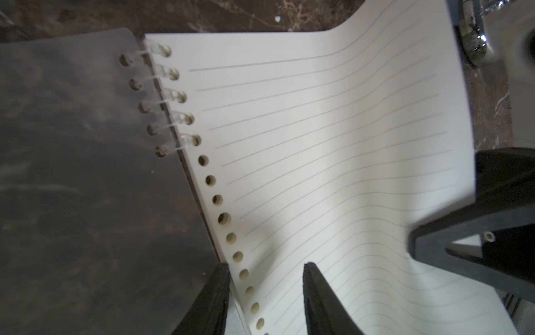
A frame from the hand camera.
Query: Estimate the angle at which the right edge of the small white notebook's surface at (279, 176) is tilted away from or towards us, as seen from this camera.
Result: 24° away
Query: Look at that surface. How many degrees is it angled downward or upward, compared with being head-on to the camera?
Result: 5° down
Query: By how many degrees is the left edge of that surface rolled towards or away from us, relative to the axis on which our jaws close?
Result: 20° towards
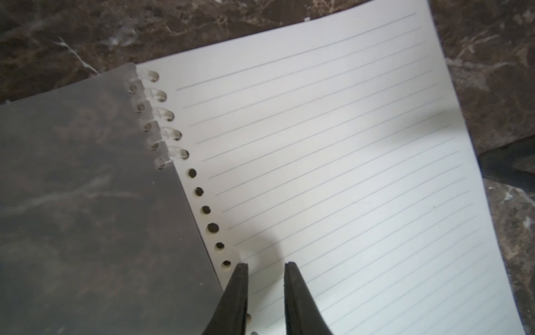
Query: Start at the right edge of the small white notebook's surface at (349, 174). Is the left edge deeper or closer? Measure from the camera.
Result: closer
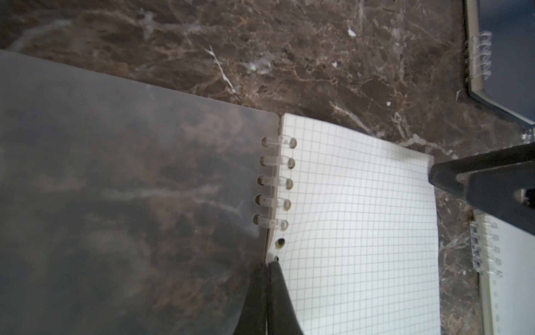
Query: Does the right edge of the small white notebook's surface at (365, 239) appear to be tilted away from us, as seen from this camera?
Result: yes
